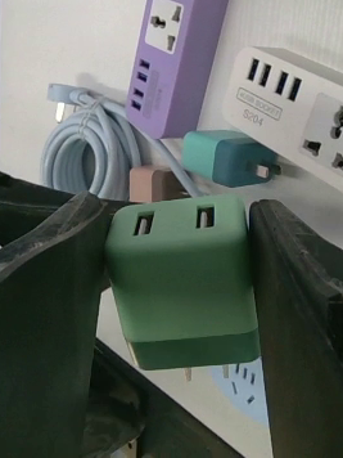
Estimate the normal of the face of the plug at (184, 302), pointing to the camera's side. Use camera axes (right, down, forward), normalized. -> (-0.09, 0.55, -0.83)
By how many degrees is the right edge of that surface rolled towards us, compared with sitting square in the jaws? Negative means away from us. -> 3
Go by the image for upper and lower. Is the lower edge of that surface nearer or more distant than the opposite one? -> More distant
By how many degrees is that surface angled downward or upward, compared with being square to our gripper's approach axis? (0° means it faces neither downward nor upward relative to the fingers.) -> Up by 26°
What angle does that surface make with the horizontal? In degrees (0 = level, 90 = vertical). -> 48°
